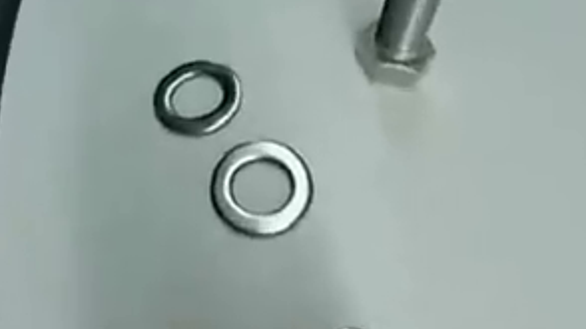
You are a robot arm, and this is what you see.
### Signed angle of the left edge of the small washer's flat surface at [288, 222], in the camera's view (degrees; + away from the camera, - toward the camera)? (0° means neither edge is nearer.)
-2

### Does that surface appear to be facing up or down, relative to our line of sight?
up

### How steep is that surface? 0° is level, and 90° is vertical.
0°

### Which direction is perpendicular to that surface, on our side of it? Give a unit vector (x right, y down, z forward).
x=0.04, y=-0.43, z=-0.90

